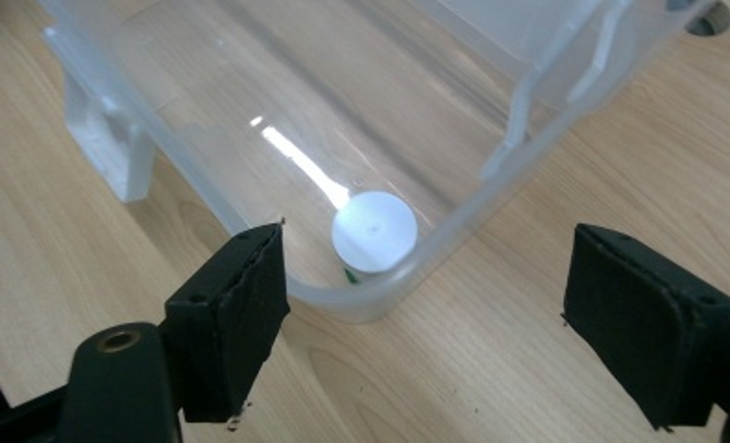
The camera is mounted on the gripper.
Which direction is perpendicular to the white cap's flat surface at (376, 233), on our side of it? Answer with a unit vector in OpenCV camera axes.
x=-0.09, y=-0.31, z=-0.95

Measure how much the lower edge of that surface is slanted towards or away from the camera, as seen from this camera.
towards the camera by 17 deg

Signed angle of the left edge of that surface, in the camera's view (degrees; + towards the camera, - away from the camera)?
-4

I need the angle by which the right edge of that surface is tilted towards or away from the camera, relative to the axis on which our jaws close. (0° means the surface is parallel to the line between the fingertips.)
towards the camera by 2 deg

